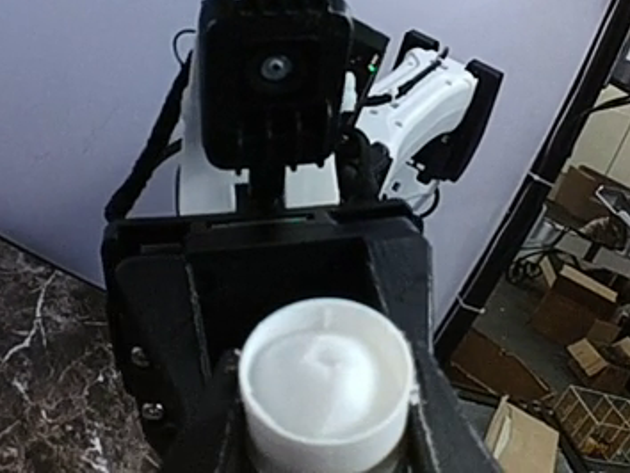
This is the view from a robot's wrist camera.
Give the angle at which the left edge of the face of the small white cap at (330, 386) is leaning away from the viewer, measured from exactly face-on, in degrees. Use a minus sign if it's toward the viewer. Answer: -1
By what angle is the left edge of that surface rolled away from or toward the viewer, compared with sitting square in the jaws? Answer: 1° toward
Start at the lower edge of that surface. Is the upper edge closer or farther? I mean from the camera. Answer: farther
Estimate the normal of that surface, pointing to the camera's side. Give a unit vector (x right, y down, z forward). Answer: x=0.00, y=-0.39, z=-0.92
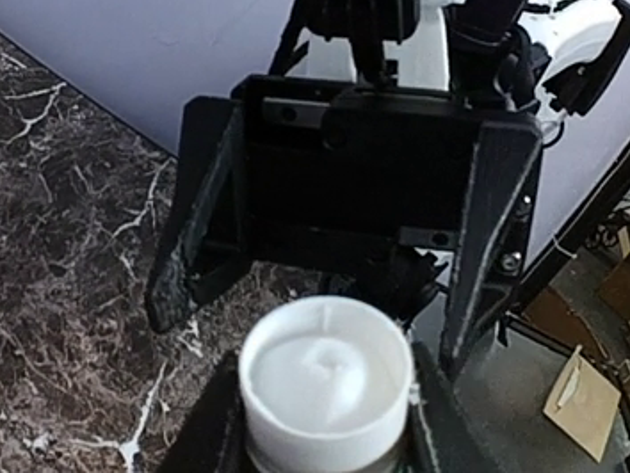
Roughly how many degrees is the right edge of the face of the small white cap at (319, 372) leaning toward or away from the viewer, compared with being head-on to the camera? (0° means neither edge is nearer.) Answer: 3° away
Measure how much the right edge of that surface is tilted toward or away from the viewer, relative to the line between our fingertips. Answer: 3° away
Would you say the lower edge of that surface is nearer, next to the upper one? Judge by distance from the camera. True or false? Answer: true
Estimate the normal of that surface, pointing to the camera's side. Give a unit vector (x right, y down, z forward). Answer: x=0.04, y=-0.57, z=-0.82
